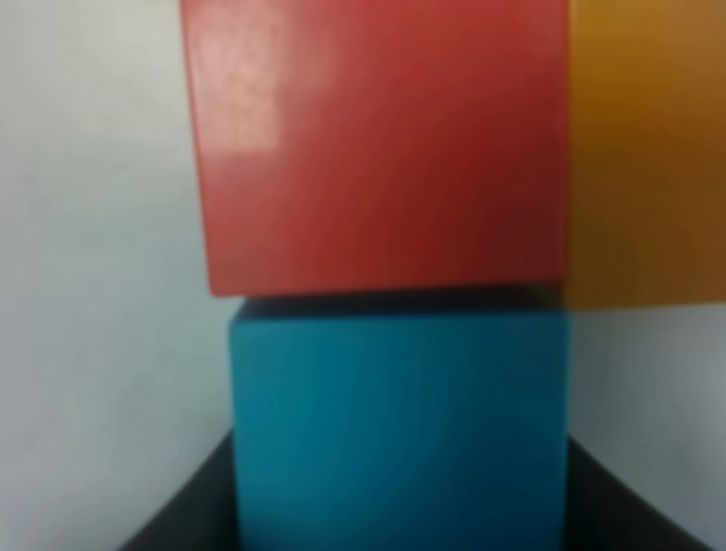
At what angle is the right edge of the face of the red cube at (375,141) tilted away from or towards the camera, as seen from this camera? Away from the camera by 1°
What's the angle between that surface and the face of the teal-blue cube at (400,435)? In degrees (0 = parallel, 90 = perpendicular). 1°
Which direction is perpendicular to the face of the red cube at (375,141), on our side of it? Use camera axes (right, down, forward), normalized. (0.00, 0.20, -0.98)
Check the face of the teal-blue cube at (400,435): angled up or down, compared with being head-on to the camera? Down
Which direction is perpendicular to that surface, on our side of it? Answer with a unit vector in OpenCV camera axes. (-0.01, 0.22, -0.98)
